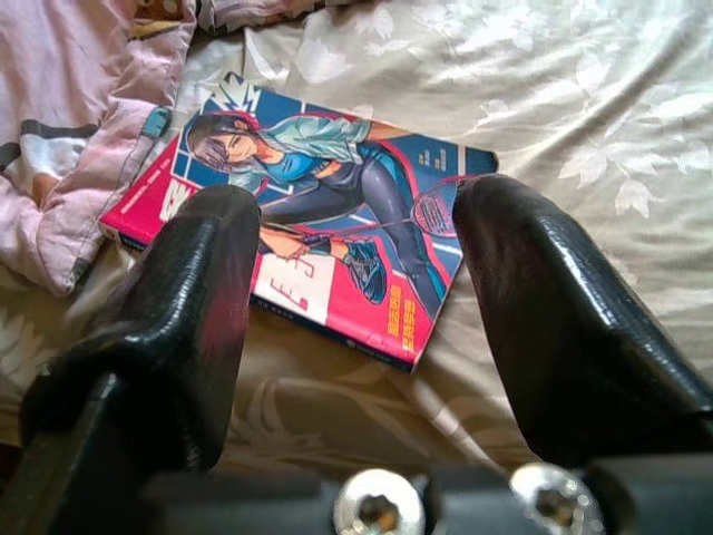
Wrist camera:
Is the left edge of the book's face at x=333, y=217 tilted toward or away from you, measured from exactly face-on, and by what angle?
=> away by 4°
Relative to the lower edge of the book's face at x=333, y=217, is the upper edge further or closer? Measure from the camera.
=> further
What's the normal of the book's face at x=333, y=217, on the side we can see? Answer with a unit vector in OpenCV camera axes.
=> x=-0.02, y=-0.50, z=-0.87
